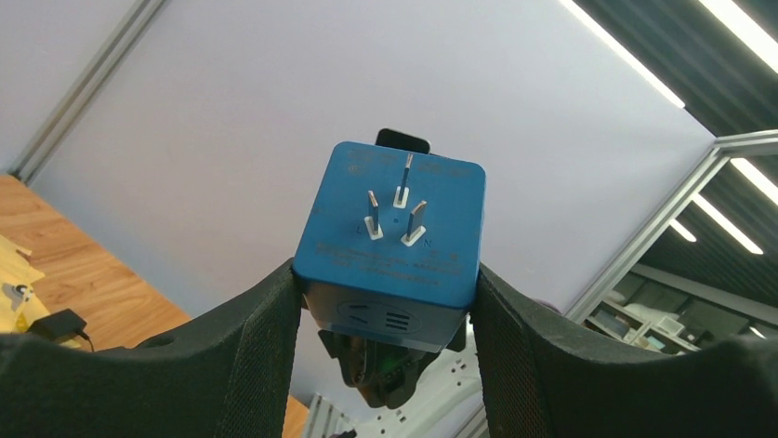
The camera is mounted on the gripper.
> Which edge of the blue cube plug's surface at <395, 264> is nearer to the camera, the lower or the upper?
lower
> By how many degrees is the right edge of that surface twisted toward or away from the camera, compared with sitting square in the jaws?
0 degrees
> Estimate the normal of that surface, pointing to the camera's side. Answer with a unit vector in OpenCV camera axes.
x=0.00, y=-0.46, z=-0.89
